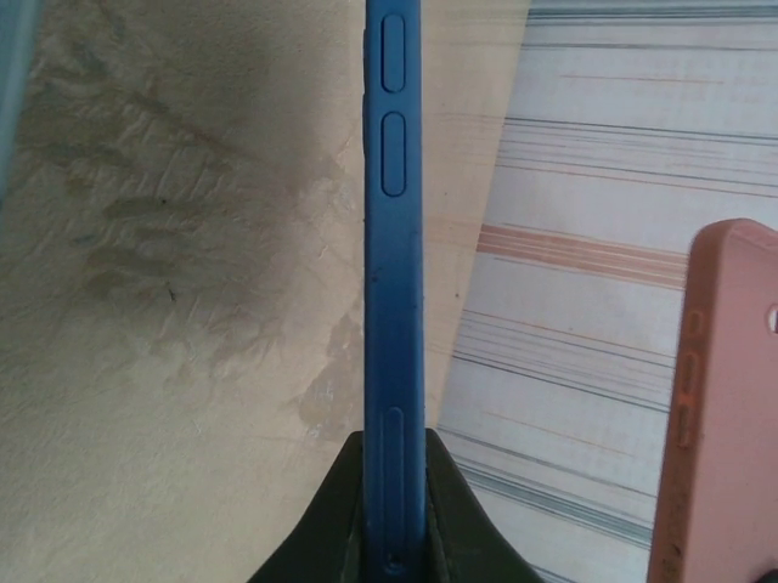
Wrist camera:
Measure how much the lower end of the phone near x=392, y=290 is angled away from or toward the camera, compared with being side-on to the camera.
3 degrees toward the camera
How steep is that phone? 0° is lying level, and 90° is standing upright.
13 degrees
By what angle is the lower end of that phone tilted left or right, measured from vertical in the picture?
1 degree right
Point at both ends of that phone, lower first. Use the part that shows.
x=395, y=582 and x=389, y=0
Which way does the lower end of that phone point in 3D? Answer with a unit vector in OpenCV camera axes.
x=0.01, y=1.00, z=-0.04
